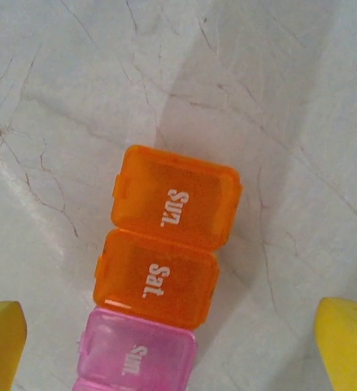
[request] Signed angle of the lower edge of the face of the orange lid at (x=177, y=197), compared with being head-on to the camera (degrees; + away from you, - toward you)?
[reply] 6
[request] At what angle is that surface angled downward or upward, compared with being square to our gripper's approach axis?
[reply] Up by 21 degrees
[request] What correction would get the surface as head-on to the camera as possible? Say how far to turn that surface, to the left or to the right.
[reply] 0 degrees
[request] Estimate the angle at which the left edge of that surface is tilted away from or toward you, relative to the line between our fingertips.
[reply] Away by 2 degrees
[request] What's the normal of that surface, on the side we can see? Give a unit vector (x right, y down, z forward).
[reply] x=0.00, y=0.10, z=-1.00
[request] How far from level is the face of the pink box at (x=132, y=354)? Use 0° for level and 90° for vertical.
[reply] 1 degree
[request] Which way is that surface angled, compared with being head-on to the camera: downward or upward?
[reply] Down
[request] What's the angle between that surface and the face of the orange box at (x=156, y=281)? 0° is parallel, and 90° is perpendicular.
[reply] 1 degree
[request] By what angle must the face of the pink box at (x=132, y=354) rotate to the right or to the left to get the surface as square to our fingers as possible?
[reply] Turn it right by 2 degrees
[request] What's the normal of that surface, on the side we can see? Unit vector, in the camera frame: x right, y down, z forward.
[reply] x=0.01, y=0.11, z=-0.99
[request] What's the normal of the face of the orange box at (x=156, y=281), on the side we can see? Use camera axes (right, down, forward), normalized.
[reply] x=0.01, y=0.09, z=-1.00
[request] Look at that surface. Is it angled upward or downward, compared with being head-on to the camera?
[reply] Down
